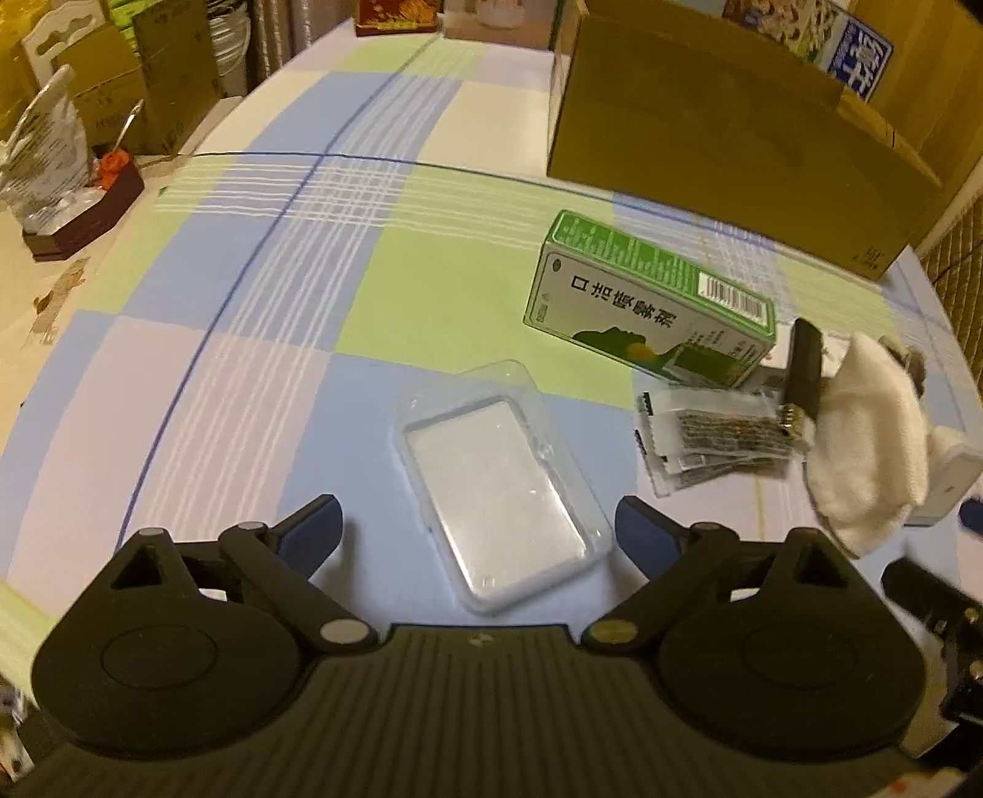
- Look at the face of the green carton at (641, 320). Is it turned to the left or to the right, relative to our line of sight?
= To the left
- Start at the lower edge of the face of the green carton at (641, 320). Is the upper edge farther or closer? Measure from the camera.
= Closer
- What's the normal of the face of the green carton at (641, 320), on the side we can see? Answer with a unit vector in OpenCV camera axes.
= (-0.34, 0.76, -0.55)
